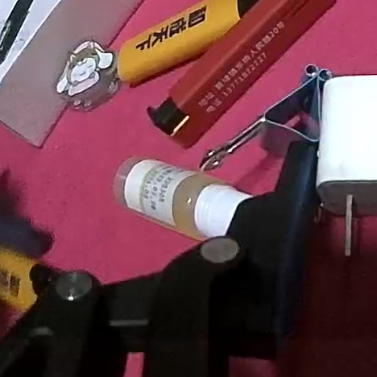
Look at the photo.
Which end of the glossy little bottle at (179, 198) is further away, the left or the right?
the left end

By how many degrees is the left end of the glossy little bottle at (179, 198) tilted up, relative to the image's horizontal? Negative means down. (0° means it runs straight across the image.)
19

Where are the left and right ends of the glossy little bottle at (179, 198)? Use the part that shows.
(115, 174) and (243, 219)

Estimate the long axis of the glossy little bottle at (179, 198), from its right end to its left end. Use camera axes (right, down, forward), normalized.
x=-0.72, y=-0.22, z=0.66

